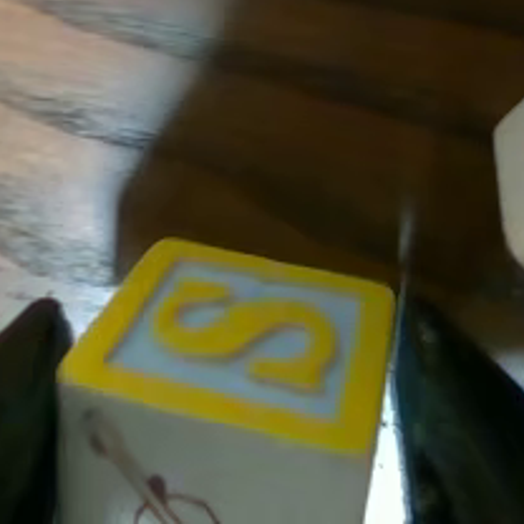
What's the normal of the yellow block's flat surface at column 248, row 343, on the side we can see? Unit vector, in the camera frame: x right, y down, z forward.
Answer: (0.11, -0.84, -0.53)
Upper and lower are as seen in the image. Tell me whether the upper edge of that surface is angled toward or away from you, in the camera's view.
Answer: Away from me.
